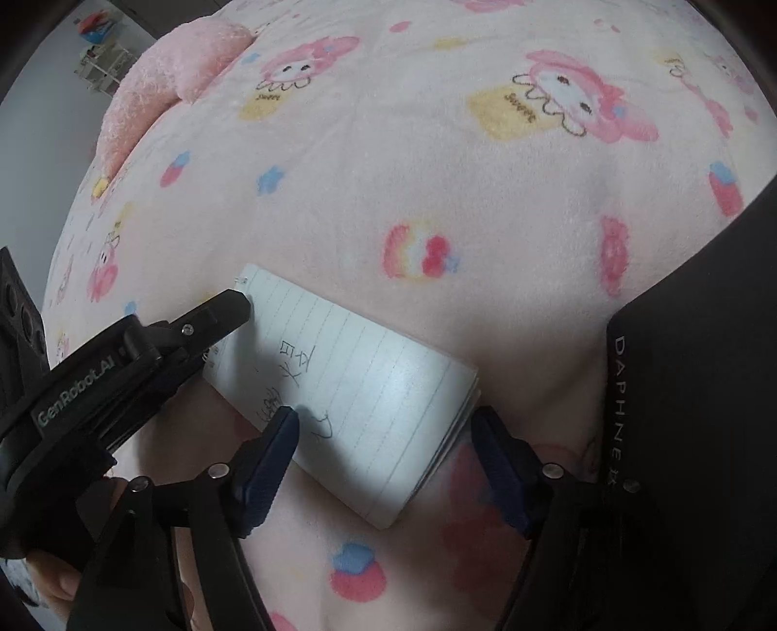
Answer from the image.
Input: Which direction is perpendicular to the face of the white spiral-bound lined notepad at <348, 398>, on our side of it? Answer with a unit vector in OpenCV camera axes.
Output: (-0.33, -0.17, -0.93)
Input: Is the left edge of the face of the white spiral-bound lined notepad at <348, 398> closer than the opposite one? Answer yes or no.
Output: no
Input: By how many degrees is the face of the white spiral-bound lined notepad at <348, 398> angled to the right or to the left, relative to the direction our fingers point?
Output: left by 21 deg
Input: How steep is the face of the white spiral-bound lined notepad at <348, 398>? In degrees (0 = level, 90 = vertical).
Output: 2 deg
